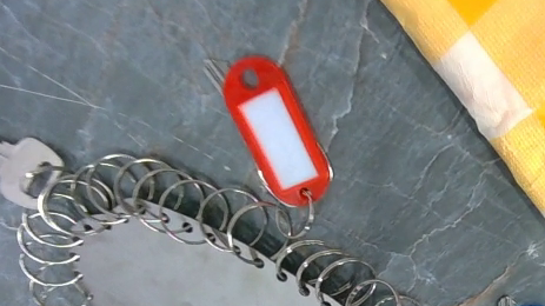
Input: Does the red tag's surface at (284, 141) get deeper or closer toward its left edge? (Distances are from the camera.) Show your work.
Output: Normal (right, down, forward): (-0.36, 0.23, -0.90)
Result: deeper
